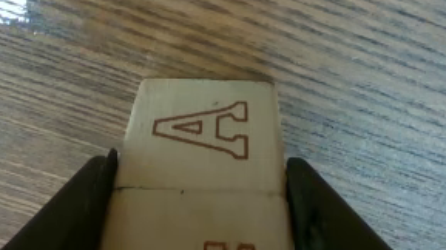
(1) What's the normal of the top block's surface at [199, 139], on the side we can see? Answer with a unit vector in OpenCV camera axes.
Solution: x=0.02, y=-0.74, z=-0.68
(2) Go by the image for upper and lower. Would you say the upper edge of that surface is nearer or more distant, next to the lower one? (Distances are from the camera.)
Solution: More distant
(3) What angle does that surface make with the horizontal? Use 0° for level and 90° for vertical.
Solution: 90°
